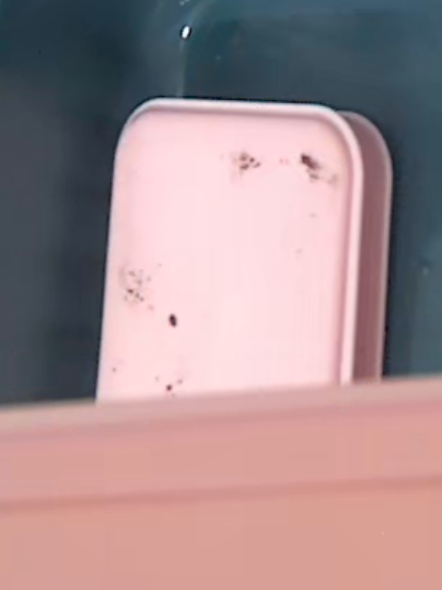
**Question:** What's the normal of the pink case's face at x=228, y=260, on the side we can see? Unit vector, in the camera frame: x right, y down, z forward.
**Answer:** (-0.49, 0.09, -0.87)

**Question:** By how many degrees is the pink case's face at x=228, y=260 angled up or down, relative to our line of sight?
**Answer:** 4 degrees down

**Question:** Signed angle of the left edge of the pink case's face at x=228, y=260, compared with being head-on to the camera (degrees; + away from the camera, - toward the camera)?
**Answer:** 29

